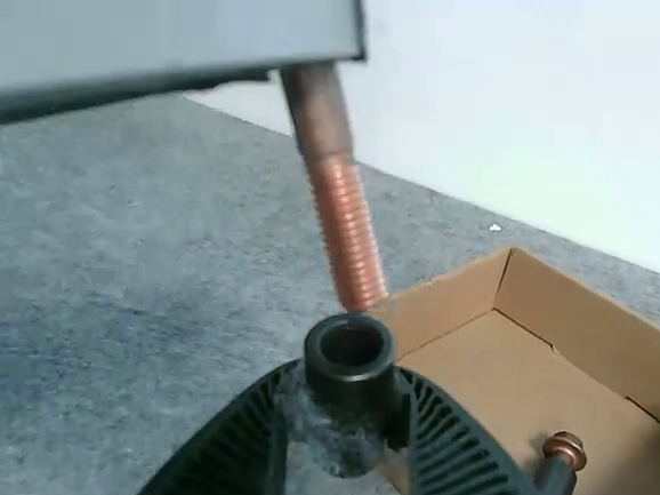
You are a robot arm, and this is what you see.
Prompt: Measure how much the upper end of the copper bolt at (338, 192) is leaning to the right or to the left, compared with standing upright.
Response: 20° to the left.

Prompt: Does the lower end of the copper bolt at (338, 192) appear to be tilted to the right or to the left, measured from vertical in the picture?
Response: To the right.

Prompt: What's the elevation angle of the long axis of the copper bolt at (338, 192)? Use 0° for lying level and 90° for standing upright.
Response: 59°.

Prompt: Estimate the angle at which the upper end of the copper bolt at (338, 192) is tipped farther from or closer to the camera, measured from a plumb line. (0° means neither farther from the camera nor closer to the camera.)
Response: 26° farther from the camera.

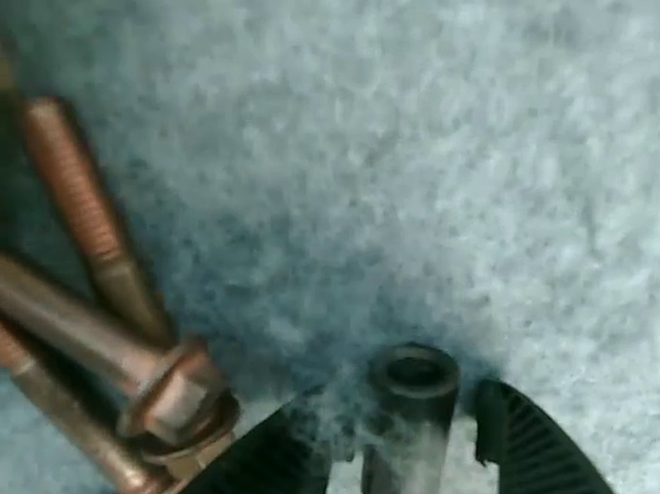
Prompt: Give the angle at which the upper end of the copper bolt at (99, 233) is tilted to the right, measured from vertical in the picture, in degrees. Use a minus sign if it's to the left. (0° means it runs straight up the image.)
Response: -27

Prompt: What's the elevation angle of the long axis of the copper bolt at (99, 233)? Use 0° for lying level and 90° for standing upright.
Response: 6°.

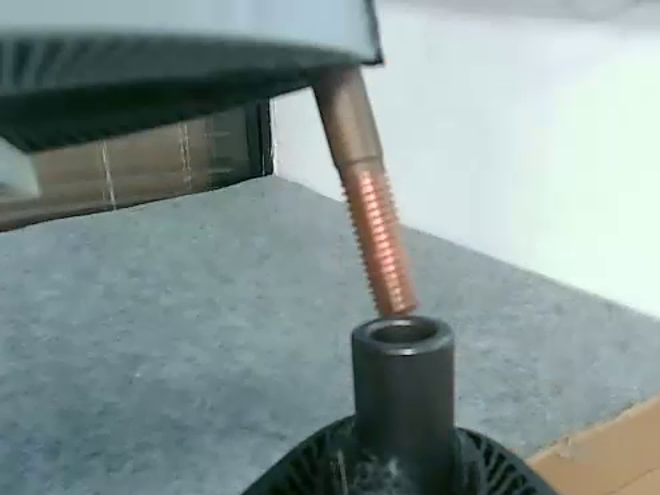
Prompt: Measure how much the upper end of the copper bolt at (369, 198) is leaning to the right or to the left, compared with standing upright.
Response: 14° to the left.

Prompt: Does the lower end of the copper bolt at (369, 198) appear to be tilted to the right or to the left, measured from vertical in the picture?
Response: To the right.

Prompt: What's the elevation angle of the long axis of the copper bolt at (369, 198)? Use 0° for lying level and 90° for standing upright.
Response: 76°.

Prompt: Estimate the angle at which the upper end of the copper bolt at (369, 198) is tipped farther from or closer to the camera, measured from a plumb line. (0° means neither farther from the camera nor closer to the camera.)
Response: 2° farther from the camera.

